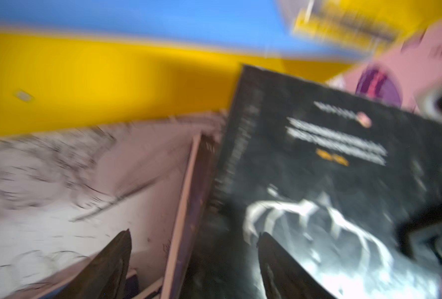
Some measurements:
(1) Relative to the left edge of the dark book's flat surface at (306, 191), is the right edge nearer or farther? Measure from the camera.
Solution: farther
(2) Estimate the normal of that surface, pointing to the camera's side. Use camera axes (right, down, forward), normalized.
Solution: (0.17, -0.13, -0.98)
